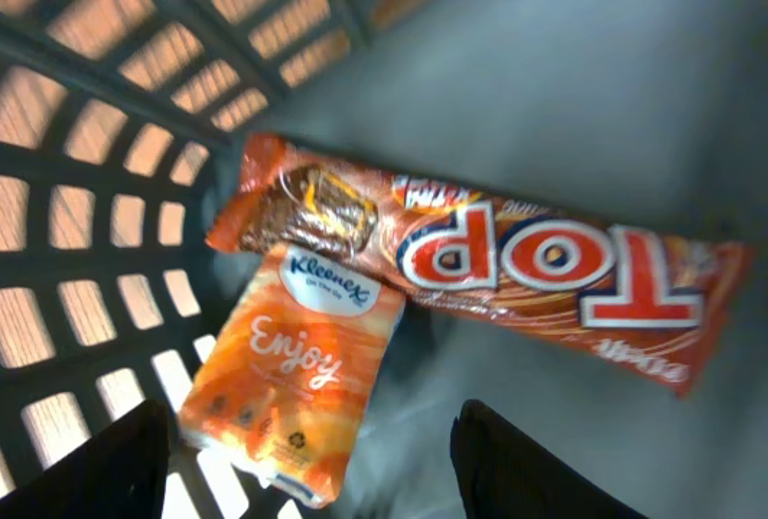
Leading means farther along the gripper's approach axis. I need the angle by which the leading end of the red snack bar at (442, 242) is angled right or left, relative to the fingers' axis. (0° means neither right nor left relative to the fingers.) Left by 68 degrees.
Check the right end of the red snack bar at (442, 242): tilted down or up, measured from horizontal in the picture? Down.
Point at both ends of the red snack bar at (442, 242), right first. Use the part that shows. (720, 330) and (224, 174)
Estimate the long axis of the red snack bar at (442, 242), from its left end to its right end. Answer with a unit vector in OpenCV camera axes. [0.94, 0.32, -0.12]
